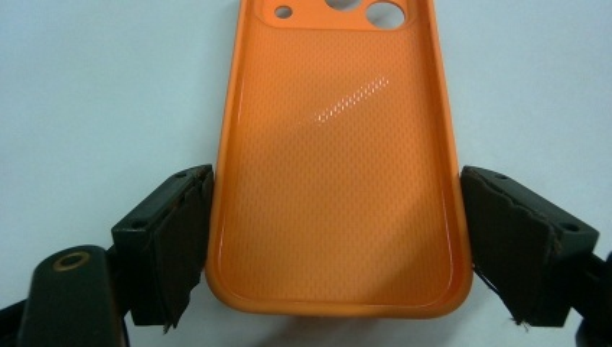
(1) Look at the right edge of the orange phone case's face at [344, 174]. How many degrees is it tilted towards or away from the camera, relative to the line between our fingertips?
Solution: 2° towards
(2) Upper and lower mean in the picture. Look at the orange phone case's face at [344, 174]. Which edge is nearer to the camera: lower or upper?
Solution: lower
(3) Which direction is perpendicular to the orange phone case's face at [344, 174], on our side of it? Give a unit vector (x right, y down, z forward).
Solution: (-0.03, -0.34, -0.94)
